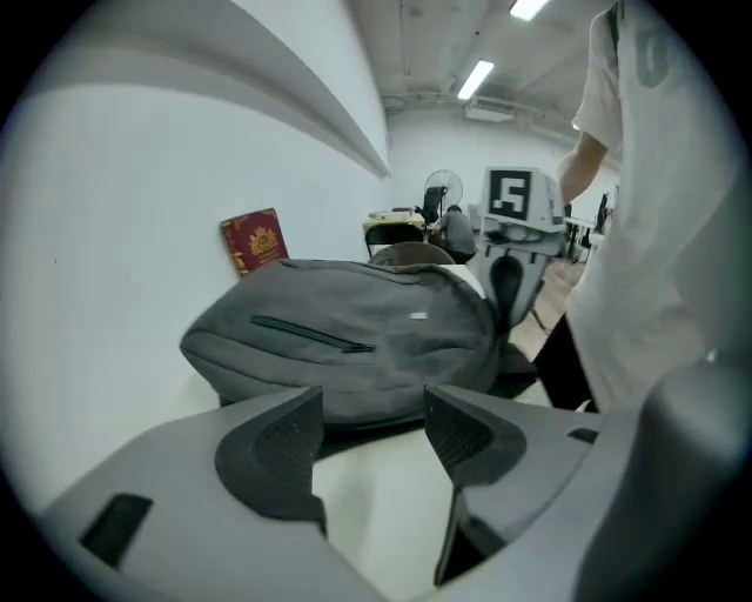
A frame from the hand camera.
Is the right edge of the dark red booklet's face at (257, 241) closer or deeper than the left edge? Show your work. Normal (right, down, forward): [0.95, 0.07, -0.32]
Result: Deeper.
